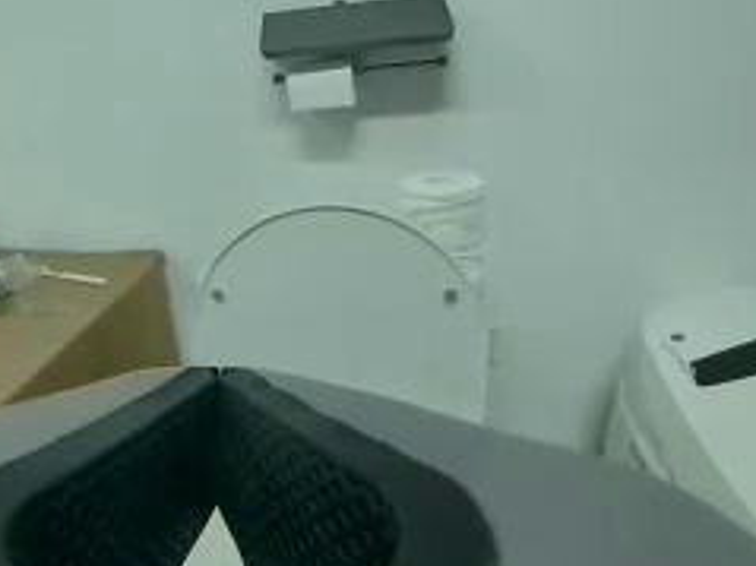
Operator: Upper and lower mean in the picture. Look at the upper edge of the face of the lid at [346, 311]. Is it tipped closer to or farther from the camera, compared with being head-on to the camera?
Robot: closer
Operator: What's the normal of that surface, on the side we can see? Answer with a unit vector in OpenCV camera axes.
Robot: [-0.03, 0.32, -0.95]
